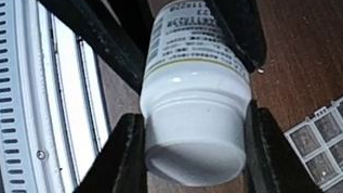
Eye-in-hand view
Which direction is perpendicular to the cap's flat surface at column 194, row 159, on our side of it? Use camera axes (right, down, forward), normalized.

[-0.06, 0.75, -0.66]

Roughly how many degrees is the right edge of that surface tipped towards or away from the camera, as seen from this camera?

Towards by 1°

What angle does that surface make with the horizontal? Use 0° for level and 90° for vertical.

52°

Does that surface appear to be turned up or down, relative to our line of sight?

Down

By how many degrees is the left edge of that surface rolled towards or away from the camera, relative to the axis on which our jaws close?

Away by 1°

